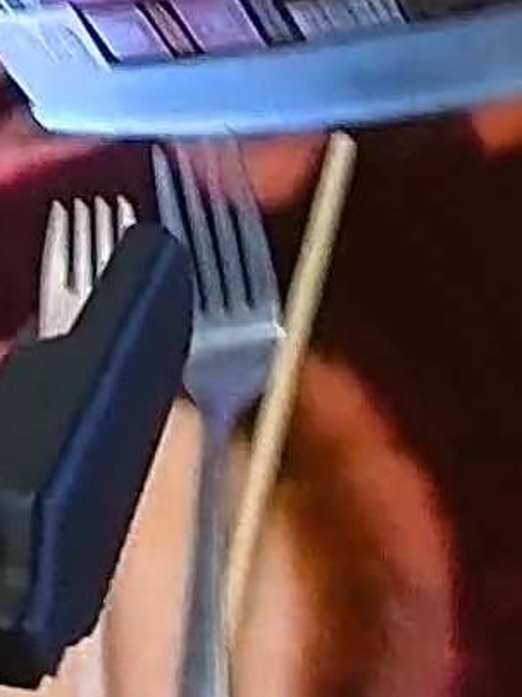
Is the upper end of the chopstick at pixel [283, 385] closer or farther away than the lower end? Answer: Farther away.
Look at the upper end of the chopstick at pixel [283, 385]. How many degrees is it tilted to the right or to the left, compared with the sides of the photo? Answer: To the right by 14 deg.
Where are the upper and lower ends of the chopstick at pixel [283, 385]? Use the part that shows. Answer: [346, 133] and [222, 635]
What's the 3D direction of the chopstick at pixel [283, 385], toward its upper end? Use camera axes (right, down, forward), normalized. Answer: x=0.24, y=-0.89, z=0.39
